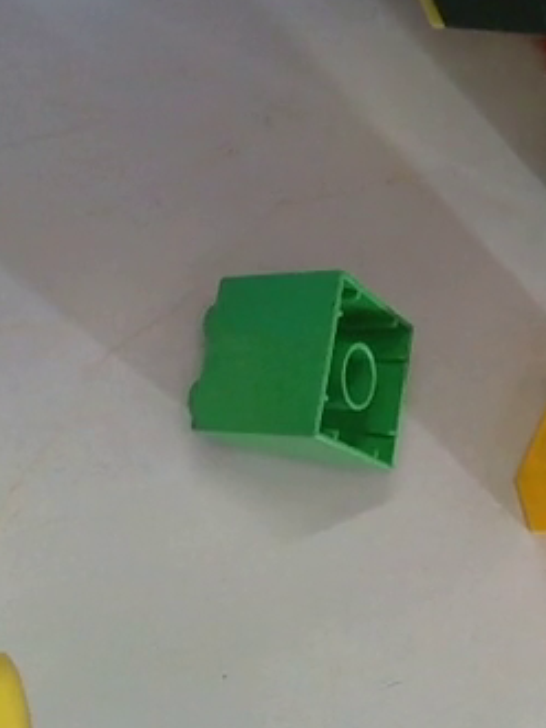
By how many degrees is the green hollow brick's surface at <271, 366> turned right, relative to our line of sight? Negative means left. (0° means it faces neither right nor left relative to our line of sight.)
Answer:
-37
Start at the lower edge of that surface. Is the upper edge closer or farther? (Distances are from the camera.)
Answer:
Farther
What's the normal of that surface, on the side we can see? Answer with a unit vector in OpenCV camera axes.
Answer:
[-0.58, -0.28, -0.76]
